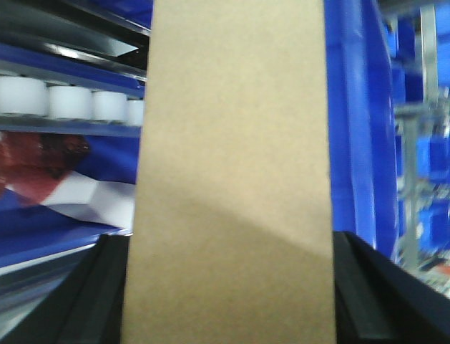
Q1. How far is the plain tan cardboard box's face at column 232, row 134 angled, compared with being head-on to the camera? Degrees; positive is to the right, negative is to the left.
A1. -3

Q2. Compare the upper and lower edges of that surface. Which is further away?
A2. Upper.

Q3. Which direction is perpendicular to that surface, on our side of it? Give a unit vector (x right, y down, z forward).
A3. (-0.07, -0.14, -0.99)

